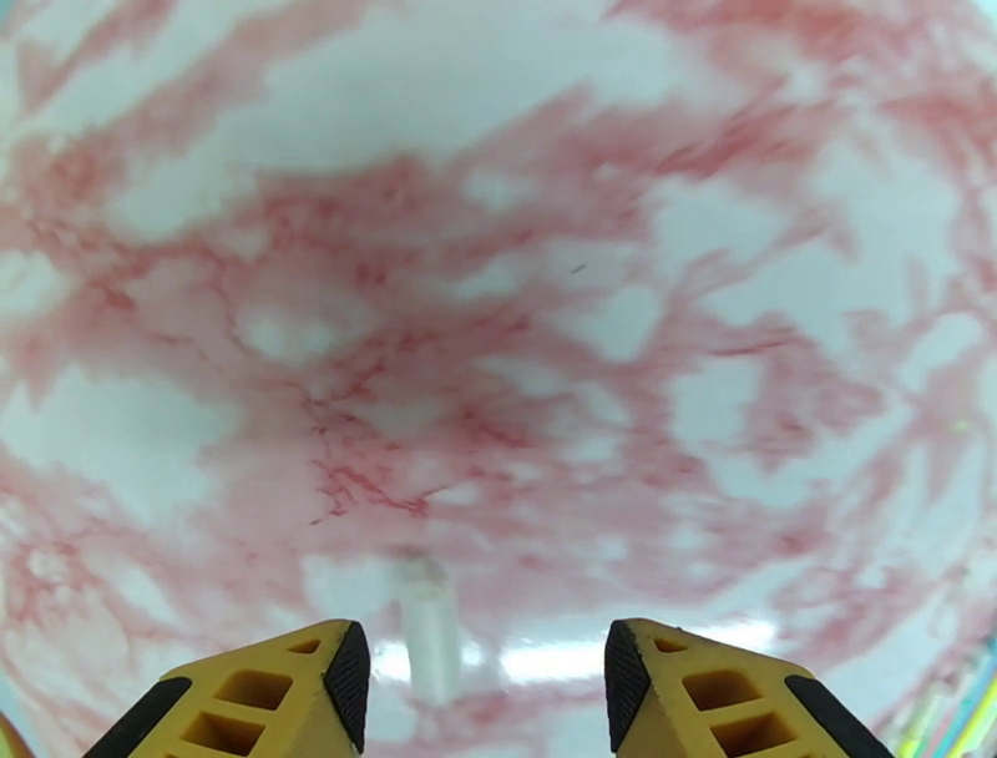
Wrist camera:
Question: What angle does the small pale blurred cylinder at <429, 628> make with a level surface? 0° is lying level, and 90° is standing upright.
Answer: 0 degrees.

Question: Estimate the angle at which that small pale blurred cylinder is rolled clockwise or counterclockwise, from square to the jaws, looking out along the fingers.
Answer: CCW by 4 degrees.

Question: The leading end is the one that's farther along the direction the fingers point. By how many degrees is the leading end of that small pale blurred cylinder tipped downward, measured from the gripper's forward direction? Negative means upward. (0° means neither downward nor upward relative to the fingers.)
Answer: -68

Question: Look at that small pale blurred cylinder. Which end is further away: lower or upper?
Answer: Lower.

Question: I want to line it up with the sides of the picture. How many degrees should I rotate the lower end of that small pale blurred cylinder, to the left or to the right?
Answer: Turn it left by 8 degrees.

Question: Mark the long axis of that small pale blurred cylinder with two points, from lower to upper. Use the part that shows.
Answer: <441, 705> and <419, 550>

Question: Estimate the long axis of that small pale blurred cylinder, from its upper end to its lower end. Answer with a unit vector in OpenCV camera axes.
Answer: [0.06, 0.99, 0.09]

